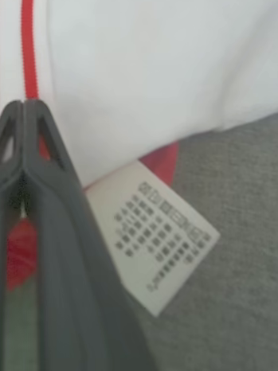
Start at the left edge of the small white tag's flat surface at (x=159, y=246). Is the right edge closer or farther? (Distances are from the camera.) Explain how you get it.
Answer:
Normal (right, down, forward): [0.26, -0.12, -0.96]
Result: Farther.
